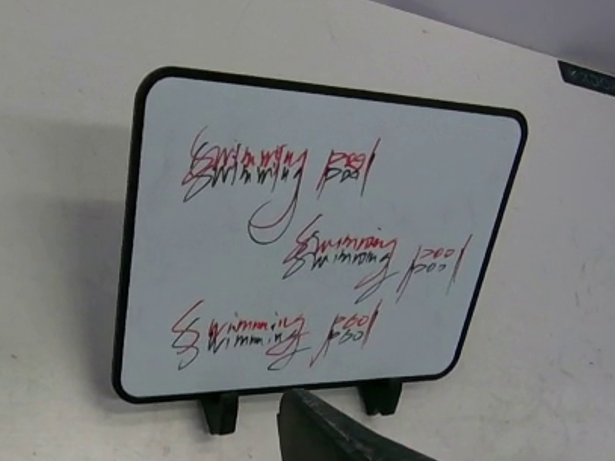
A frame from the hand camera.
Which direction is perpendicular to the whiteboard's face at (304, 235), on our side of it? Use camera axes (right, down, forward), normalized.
x=0.56, y=0.23, z=-0.80
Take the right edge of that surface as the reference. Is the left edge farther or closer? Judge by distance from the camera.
Closer.
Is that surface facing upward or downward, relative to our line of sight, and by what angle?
16 degrees downward.
